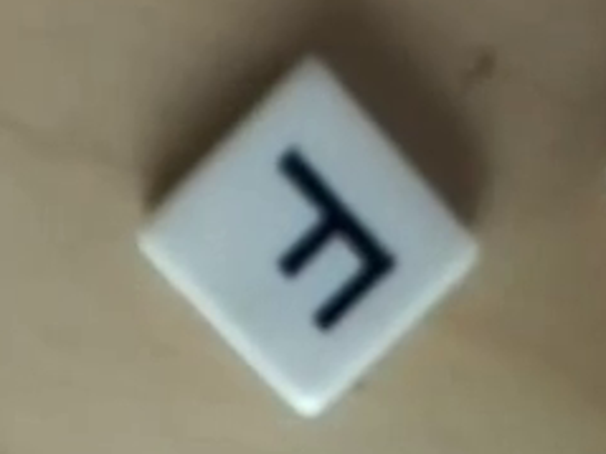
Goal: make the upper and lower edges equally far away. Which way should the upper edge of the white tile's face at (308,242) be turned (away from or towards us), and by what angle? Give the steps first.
Normal (right, down, forward): (0.00, 0.12, -0.99)
Result: Turn it 7 degrees away from us.
